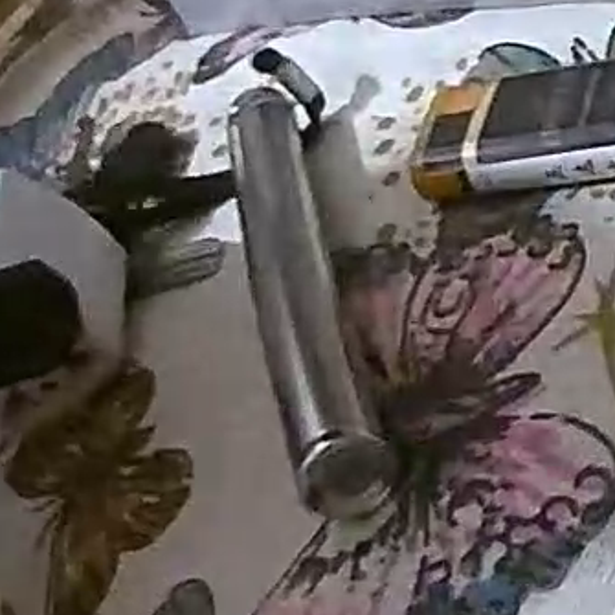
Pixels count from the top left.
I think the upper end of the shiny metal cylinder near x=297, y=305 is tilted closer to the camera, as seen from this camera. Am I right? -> no
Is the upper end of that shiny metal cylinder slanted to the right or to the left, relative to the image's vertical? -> left
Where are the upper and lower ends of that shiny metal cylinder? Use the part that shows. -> x=257, y=87 and x=355, y=519
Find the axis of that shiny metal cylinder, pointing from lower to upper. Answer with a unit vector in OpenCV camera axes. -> (-0.16, -0.63, 0.76)
